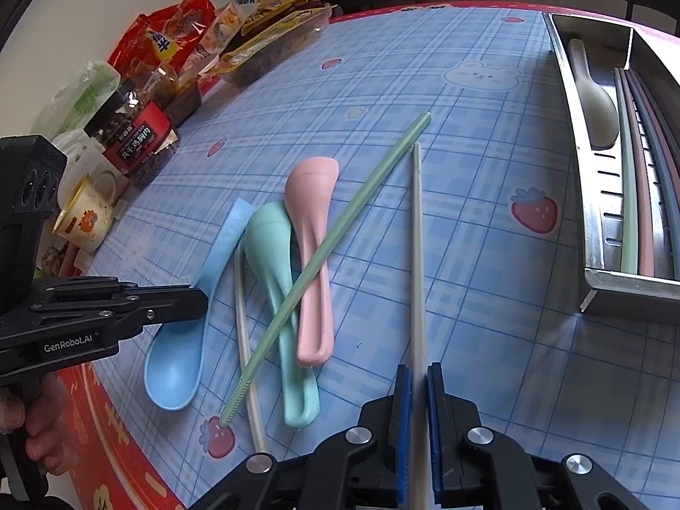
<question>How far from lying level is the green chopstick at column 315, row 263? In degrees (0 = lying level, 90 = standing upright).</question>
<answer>3°.</answer>
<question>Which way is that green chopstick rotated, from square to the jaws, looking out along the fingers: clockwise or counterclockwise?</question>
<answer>Clockwise.</answer>
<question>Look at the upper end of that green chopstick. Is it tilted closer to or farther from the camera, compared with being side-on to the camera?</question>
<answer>Farther from the camera.</answer>
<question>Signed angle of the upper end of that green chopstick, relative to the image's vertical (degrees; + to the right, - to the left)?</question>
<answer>34</answer>
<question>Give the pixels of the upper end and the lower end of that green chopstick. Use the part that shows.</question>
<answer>column 429, row 113 and column 221, row 426</answer>
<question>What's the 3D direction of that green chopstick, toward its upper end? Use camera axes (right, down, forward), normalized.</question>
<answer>(0.53, -0.79, 0.30)</answer>
